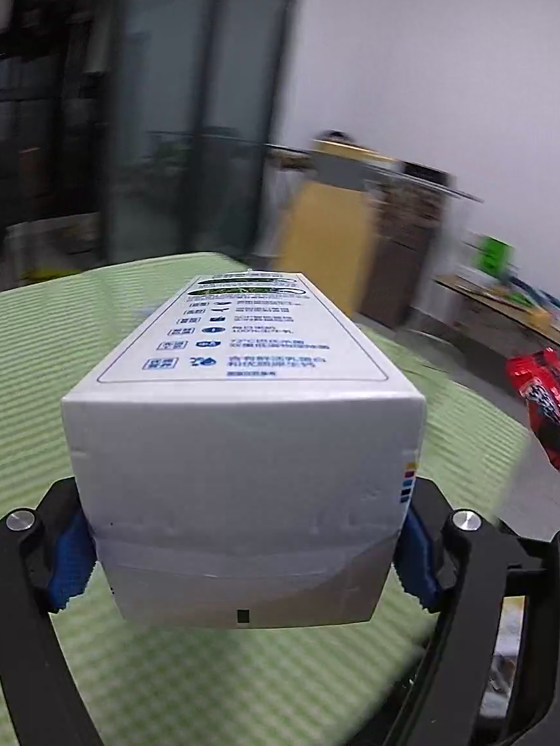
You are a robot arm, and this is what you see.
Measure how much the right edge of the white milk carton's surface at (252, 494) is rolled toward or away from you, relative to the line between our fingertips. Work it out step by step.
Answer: Normal (right, down, forward): [0.07, 0.33, -0.94]
Line between the fingertips: [0.99, 0.00, 0.11]
Result: Toward by 2 degrees
